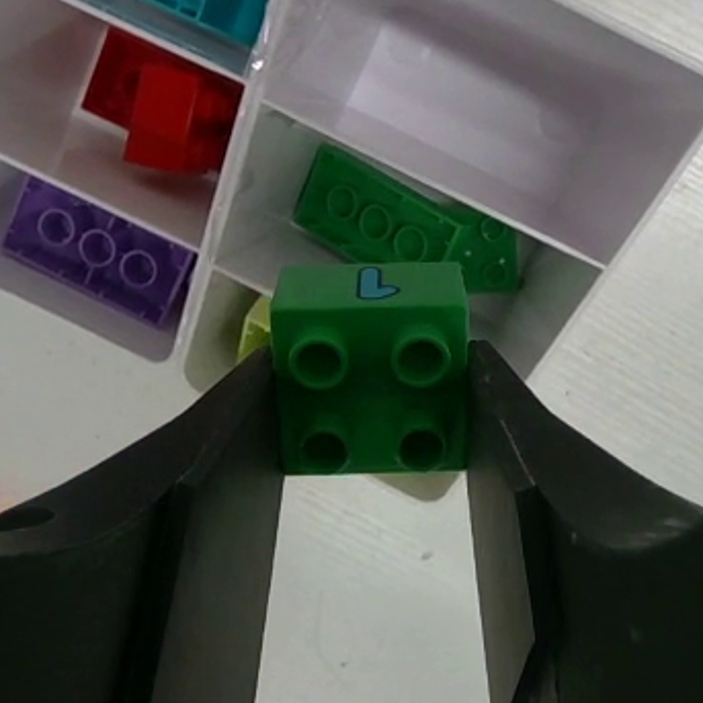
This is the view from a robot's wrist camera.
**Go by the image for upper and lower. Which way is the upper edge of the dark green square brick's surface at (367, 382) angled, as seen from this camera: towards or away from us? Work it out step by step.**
Normal (right, down, forward): (-0.04, 0.39, -0.92)
Result: Towards

